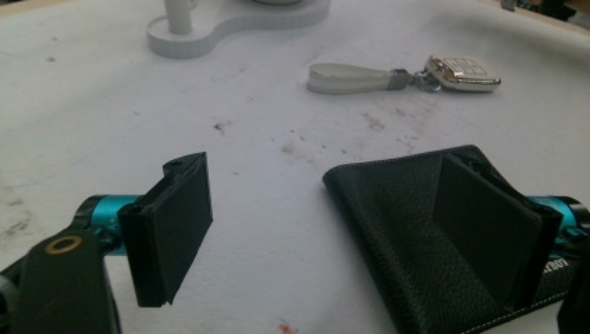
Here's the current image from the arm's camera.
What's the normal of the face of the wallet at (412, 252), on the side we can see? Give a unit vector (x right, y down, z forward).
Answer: (0.12, -0.65, -0.75)
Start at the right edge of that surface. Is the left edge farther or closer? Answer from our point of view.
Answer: closer
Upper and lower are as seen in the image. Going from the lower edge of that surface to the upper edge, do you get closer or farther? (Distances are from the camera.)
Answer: farther
